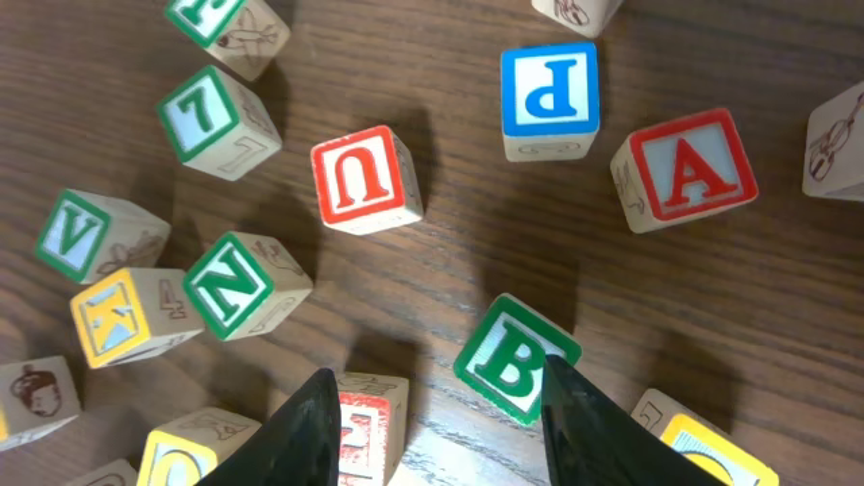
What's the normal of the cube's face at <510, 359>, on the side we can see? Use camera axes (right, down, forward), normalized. [-0.20, -0.10, -0.98]
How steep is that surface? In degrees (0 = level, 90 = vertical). 0 deg.
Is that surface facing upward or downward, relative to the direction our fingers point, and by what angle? 30 deg upward.
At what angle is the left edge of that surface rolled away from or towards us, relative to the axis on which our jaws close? 12 deg away from us.
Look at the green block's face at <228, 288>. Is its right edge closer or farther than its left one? Closer.
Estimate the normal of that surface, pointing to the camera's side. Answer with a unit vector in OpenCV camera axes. [-0.19, -0.09, -0.98]
